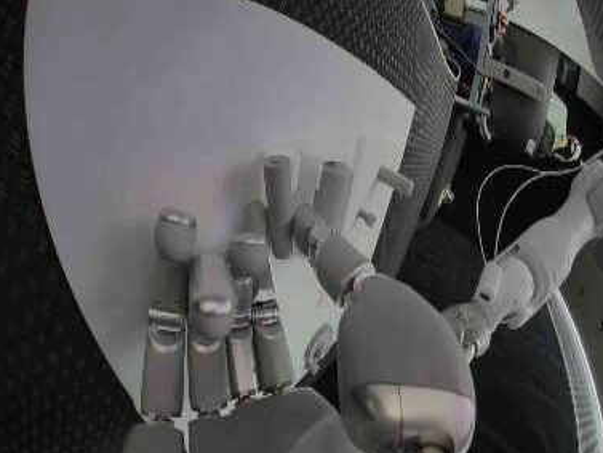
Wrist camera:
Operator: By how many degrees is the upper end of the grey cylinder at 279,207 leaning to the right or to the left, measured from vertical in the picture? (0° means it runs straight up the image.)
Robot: 4 deg to the left
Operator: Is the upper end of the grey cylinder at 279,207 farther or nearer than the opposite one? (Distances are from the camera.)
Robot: Nearer
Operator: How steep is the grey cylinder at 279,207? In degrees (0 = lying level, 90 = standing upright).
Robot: 1 deg
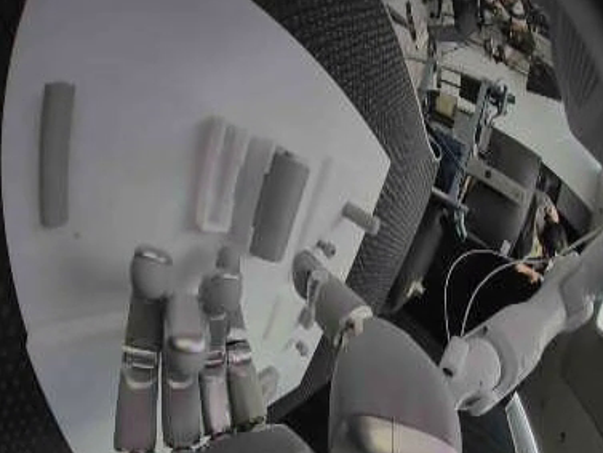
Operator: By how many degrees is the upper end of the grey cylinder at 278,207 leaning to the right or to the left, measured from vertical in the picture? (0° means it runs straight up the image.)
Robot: 17 deg to the right
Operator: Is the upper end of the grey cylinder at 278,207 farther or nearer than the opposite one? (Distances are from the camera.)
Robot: Nearer
